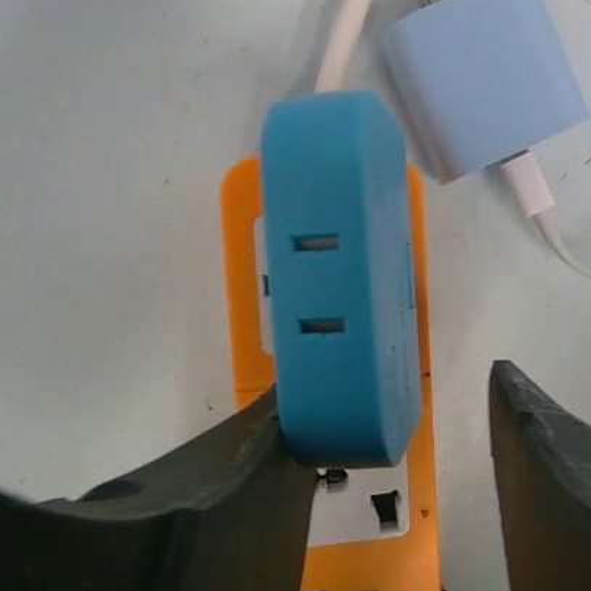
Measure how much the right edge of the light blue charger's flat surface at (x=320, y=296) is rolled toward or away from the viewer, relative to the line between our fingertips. away by 1°
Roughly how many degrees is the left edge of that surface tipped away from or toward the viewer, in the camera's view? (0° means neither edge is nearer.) away by 7°
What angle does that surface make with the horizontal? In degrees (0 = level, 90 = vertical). 7°
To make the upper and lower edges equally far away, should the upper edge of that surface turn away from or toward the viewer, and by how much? turn it away from the viewer by 6°
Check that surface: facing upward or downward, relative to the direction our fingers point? up
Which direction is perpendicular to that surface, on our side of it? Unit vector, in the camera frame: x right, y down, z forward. (-0.16, 0.10, -0.98)
